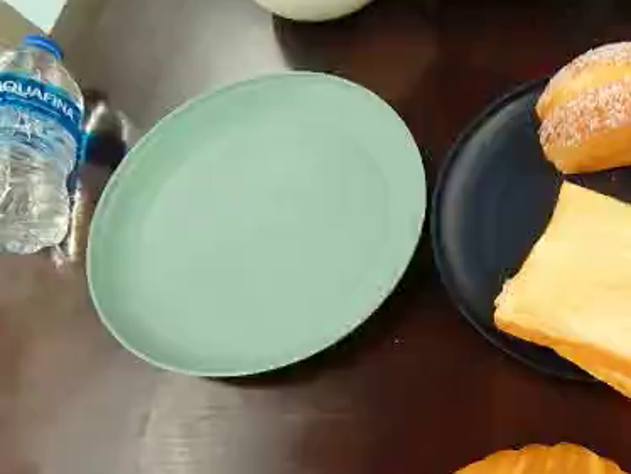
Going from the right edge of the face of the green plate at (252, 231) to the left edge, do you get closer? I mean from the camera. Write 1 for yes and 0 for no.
0
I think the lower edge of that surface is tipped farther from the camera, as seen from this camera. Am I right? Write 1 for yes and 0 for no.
0
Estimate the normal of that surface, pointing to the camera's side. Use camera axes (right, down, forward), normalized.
x=-0.49, y=-0.49, z=-0.72
